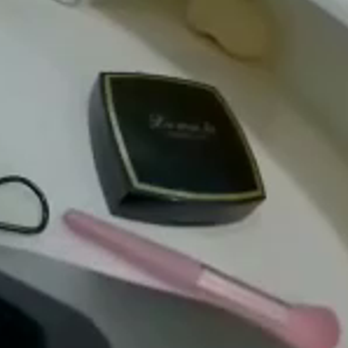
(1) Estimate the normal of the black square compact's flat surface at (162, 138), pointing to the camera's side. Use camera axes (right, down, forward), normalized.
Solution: (0.47, -0.54, -0.70)
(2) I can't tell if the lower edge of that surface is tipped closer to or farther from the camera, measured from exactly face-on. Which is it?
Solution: Closer
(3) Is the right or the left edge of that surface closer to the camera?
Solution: Left
